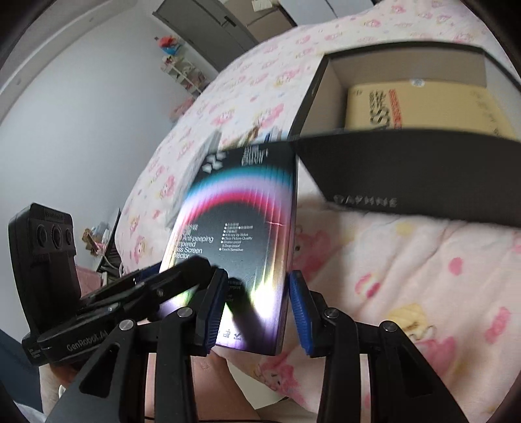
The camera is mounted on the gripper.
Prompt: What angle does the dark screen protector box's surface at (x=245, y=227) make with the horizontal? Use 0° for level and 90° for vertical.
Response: 16°

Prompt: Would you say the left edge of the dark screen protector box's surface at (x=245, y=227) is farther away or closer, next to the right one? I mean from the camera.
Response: Farther away

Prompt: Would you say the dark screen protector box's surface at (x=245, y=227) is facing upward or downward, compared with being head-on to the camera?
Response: Upward

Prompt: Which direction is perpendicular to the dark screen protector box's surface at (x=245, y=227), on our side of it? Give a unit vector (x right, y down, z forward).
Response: [-0.29, -0.53, -0.80]

